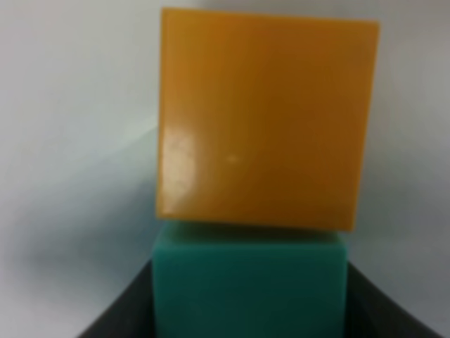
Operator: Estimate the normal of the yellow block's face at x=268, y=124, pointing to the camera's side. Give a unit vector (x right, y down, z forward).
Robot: [-0.04, 0.16, -0.99]
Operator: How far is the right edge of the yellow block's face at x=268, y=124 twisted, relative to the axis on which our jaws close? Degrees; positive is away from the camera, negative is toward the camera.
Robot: -3
